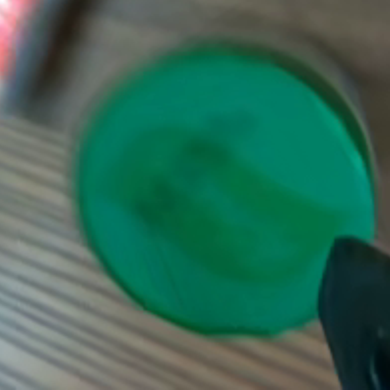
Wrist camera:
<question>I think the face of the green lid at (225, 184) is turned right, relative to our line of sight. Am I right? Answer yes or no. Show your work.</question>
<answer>Normal (right, down, forward): [-0.19, 0.29, -0.94]
Result: no</answer>
